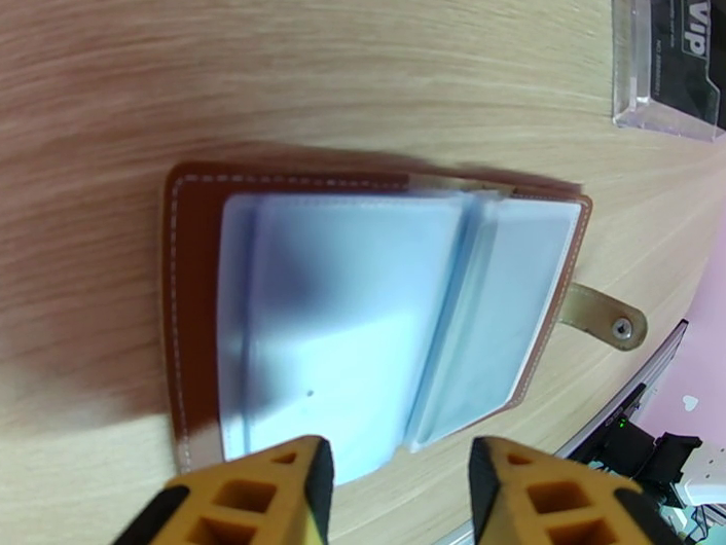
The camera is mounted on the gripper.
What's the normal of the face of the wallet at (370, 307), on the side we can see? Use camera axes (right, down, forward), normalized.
x=0.52, y=0.41, z=-0.75

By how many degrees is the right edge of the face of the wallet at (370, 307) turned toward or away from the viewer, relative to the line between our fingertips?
Away by 35 degrees.

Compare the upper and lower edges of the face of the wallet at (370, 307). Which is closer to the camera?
Upper.

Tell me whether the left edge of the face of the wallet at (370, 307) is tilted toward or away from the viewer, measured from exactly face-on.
Toward.

